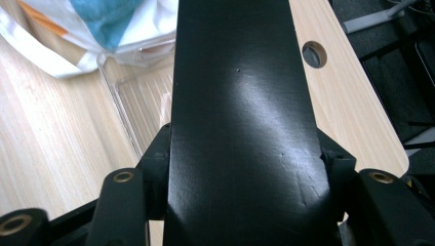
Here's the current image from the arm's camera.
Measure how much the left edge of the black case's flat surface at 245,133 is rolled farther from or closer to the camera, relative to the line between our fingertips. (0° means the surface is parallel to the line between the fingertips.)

0 deg

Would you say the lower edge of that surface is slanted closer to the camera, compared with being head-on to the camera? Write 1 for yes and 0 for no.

1

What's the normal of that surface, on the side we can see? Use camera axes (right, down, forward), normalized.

[0.01, -0.37, -0.93]

